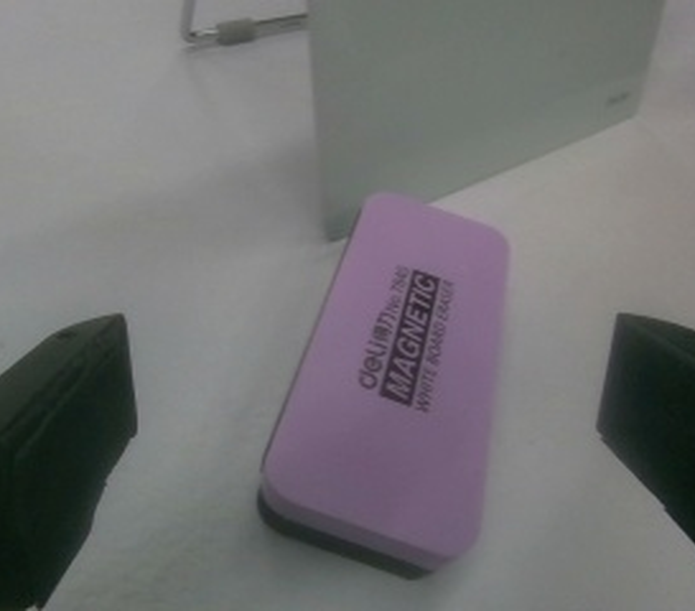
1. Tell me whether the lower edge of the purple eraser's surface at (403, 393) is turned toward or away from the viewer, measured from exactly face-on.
Toward the viewer.
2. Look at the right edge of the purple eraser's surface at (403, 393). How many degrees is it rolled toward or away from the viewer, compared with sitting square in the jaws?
9 degrees away from the viewer.
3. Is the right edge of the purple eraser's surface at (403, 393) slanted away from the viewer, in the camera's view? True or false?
True.
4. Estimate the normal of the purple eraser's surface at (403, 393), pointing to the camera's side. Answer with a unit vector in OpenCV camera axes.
x=0.20, y=-0.60, z=-0.77
